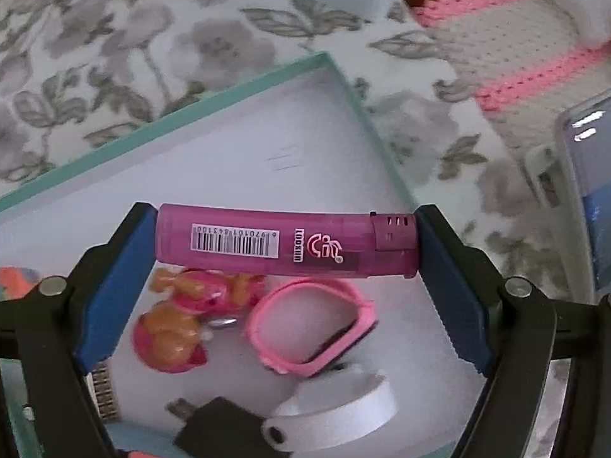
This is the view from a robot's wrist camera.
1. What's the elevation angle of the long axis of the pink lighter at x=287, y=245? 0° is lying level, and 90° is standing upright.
5 degrees
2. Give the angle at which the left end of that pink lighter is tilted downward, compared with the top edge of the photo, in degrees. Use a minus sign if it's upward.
0
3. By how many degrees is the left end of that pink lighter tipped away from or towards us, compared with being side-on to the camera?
4 degrees away
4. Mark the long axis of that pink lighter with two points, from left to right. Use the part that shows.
x=153, y=238 and x=420, y=240
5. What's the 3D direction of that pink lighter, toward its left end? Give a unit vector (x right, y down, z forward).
[-1.00, 0.00, 0.02]
